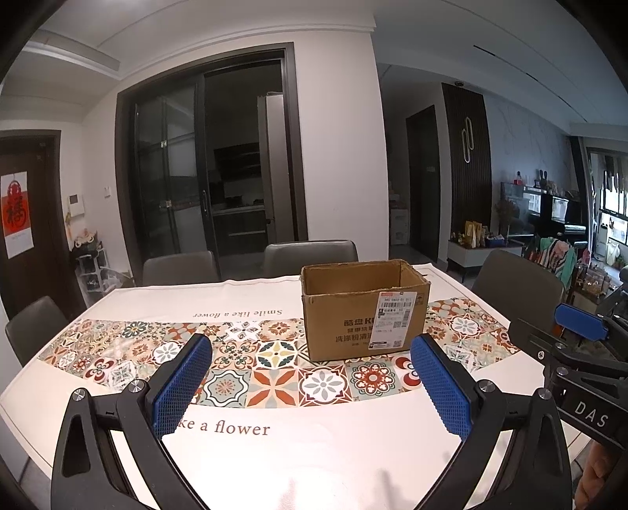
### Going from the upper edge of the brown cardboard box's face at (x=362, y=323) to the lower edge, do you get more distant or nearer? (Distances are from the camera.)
more distant

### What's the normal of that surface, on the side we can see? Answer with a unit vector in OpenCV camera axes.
x=0.05, y=0.30, z=-0.95

